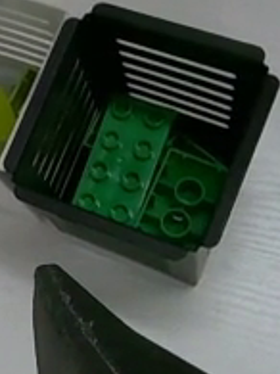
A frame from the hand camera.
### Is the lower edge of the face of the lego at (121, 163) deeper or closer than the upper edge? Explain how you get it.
Normal (right, down, forward): (-0.06, -0.23, -0.97)
Result: Closer

